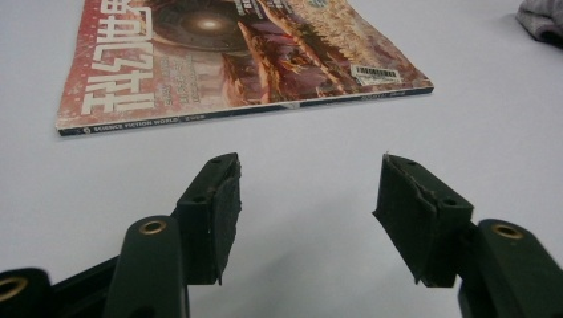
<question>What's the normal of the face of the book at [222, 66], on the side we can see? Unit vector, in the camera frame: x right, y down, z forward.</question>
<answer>(0.10, -0.64, -0.76)</answer>
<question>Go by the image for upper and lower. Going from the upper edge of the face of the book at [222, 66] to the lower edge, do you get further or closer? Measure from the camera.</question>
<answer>closer</answer>
